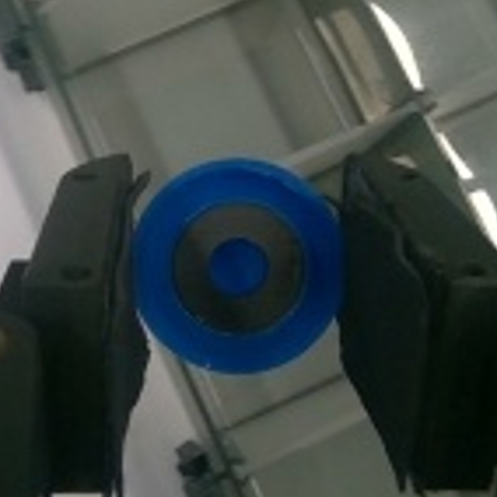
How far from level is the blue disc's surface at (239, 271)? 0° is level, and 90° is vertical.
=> 15 degrees.
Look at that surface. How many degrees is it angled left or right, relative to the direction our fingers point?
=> 1 degree left.
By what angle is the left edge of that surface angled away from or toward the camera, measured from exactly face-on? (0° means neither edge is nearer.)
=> 5 degrees toward the camera.
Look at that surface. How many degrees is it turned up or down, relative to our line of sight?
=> 12 degrees down.
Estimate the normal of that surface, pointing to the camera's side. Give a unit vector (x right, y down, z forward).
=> (0.10, 0.19, -0.98)
